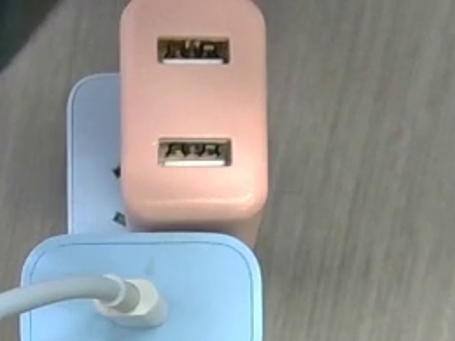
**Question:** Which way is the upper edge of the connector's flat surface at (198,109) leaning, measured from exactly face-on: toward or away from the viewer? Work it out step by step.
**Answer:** Normal (right, down, forward): [0.02, -0.36, -0.93]
Result: Away from the viewer

